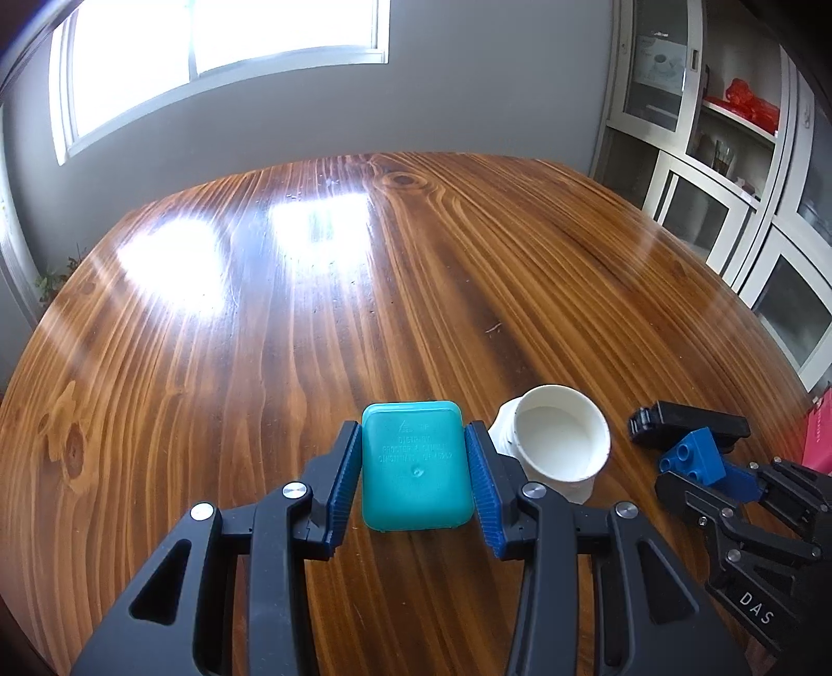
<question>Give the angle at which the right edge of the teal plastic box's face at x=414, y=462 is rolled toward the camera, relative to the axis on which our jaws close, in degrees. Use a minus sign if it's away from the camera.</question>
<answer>1</answer>
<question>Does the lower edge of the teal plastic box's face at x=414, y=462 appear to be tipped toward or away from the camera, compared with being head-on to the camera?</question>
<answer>toward</answer>
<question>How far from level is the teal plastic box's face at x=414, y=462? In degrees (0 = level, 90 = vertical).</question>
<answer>12°</answer>
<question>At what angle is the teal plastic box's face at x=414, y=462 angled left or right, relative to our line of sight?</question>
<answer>1° right</answer>
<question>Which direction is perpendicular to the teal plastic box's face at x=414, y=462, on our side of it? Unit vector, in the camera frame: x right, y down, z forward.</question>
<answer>[0.02, -0.54, -0.84]</answer>
